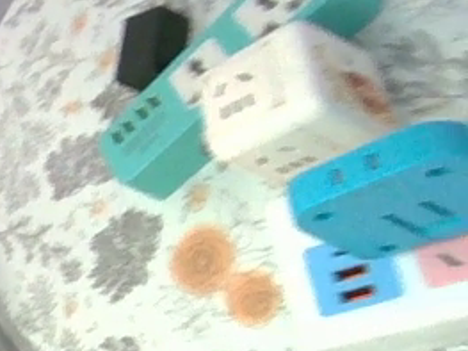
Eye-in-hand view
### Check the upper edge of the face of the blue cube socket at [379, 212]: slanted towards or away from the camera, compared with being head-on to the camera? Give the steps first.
Normal (right, down, forward): (0.16, 0.82, -0.55)
Result: Towards the camera.

